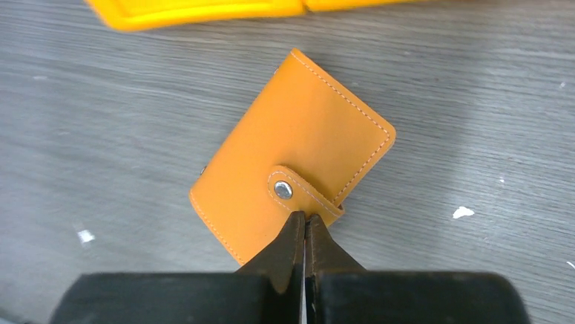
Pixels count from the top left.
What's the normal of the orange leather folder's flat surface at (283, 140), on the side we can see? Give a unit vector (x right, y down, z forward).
(-0.46, -0.03, -0.89)
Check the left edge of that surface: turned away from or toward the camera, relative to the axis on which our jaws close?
Away.
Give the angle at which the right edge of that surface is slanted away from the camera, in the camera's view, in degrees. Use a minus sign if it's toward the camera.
-28
